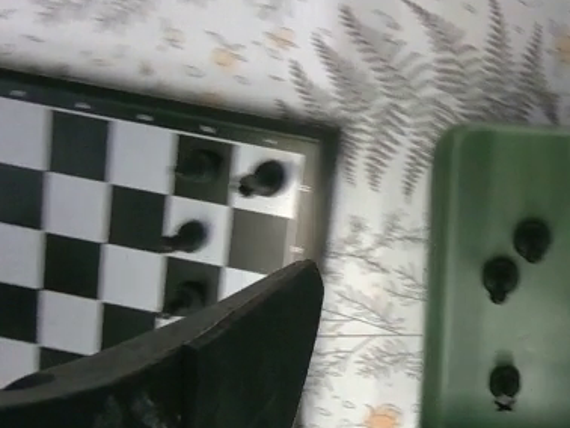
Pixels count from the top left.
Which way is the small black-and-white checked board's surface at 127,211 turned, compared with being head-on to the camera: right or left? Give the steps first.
Normal (right, down, forward): [-0.36, 0.19, -0.91]
Result: Left
